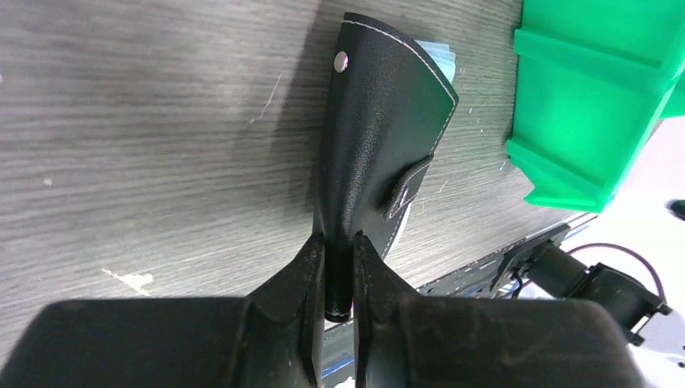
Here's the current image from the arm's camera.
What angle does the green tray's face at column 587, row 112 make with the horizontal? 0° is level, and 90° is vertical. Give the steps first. Normal (right, down, forward): [-0.83, 0.55, -0.06]
Up: [0.58, 0.53, -0.62]
Result: 81 deg
